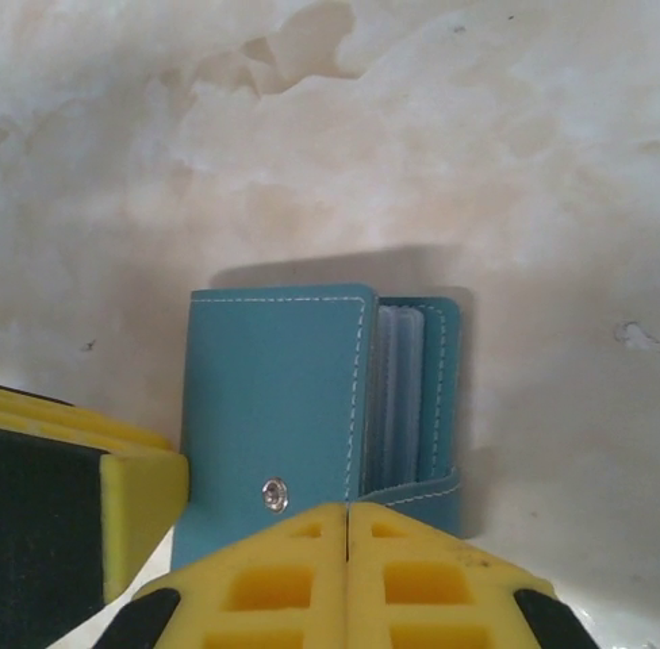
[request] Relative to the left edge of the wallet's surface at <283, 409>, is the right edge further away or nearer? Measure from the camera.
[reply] Nearer
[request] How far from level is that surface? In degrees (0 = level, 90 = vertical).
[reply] 14°
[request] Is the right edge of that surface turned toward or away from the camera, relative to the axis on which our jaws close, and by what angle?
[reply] 39° toward
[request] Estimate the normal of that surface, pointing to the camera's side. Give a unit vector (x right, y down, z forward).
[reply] [-0.66, -0.07, -0.75]
